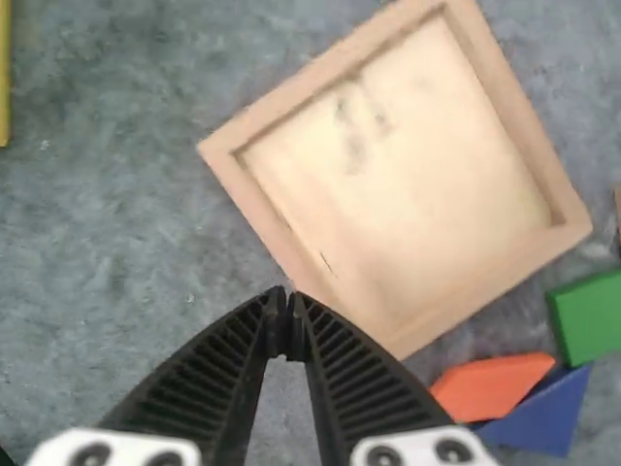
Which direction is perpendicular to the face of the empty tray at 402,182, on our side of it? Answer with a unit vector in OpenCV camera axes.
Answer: x=0.08, y=0.15, z=-0.99
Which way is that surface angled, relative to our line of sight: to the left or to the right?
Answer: To the right.
